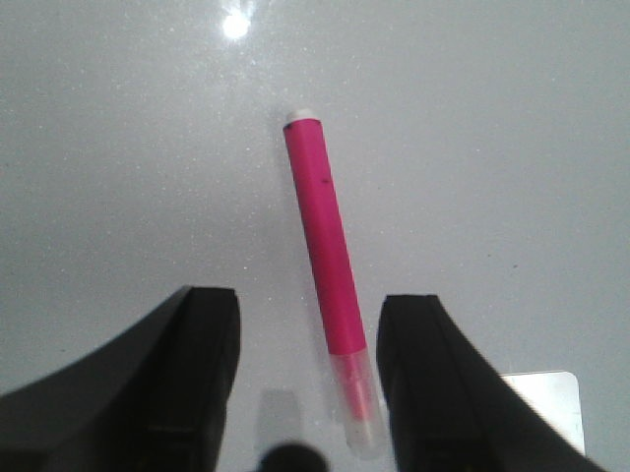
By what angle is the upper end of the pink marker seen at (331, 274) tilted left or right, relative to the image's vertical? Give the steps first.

Ends: upper (296, 111); lower (371, 456)
Result: 12 degrees left.

